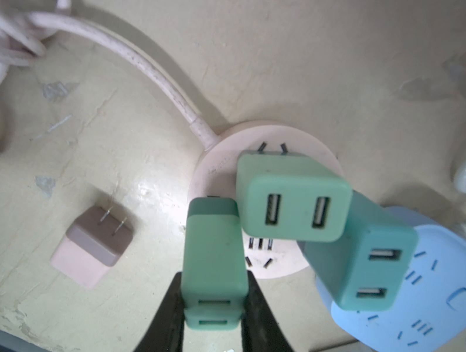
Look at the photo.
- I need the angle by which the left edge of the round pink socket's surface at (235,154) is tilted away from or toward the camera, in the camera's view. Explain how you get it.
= Normal (right, down, forward): x=0.06, y=0.30, z=-0.95
Result: 4° toward
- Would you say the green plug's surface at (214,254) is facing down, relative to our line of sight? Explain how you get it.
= Normal (right, down, forward): x=0.06, y=-0.76, z=-0.64
Result: no
